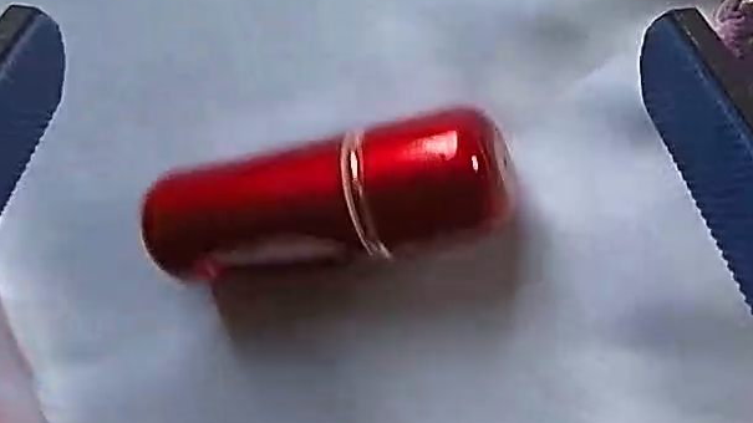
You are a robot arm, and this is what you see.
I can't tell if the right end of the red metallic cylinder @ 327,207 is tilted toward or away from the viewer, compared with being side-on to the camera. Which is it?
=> Toward
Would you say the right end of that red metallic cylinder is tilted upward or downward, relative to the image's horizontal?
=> Up
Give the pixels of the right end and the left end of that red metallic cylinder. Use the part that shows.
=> 509,165 and 142,234
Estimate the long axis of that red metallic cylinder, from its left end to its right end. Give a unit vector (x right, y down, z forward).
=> x=0.91, y=-0.20, z=-0.36
